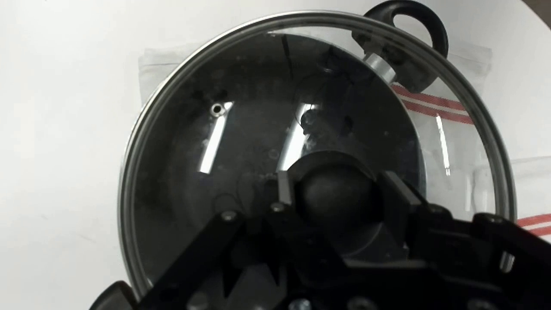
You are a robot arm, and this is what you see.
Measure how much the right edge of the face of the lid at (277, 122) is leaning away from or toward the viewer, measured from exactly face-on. Away by 4 degrees.
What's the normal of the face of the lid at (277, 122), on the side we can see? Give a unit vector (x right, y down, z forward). (0.07, -0.05, -1.00)
